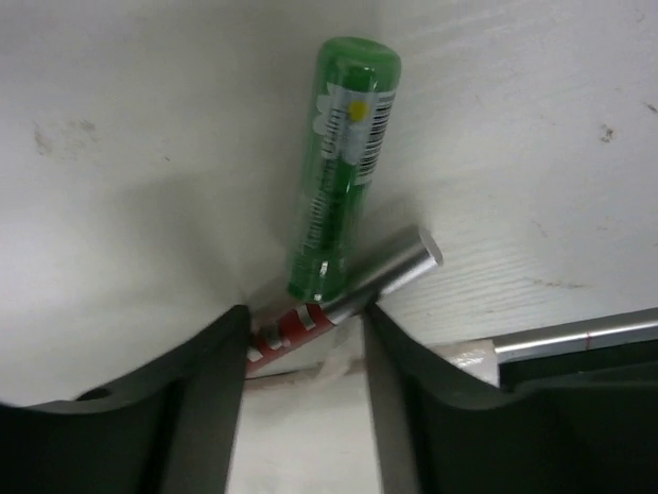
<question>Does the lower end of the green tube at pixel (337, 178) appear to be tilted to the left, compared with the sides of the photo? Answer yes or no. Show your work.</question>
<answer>Ends: lower (310, 302); upper (367, 39)
Result: yes</answer>
